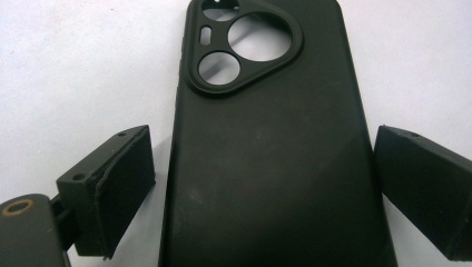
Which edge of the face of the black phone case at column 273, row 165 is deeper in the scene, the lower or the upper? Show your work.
Normal (right, down, forward): (-0.02, -0.38, -0.93)
Result: Upper.
